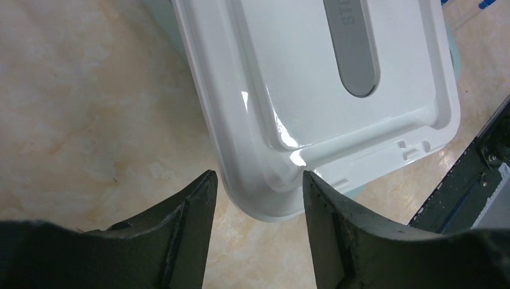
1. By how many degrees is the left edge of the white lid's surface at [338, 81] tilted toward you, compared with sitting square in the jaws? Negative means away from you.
23
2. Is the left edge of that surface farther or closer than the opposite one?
closer
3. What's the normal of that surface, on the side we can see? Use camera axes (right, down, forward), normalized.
x=0.38, y=0.02, z=-0.92
